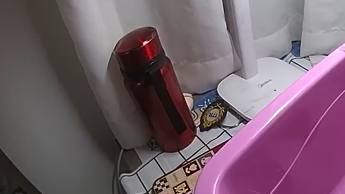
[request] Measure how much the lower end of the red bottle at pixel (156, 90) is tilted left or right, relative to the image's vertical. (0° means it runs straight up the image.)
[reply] 23° right
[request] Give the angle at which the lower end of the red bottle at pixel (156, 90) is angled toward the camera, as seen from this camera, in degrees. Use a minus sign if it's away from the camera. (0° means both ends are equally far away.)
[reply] -28
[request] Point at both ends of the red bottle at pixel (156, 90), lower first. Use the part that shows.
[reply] (183, 149) and (133, 30)
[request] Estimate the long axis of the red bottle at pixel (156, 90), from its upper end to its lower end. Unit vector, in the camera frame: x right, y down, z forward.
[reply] (0.36, 0.80, 0.48)
